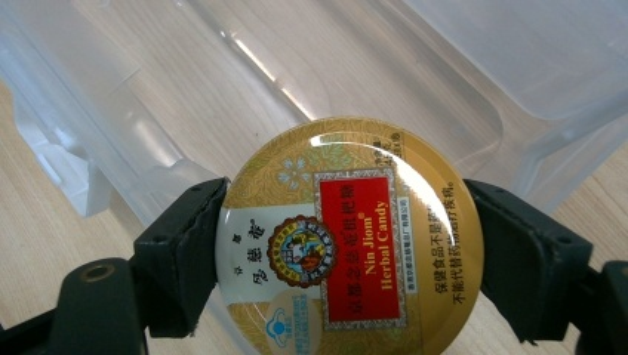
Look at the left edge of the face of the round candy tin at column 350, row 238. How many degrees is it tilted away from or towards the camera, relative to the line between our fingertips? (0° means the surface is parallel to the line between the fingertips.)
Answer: away by 2 degrees
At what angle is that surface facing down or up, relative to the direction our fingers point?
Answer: up by 25 degrees
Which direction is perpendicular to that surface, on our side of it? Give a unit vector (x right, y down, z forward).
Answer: (-0.03, -0.12, -0.99)
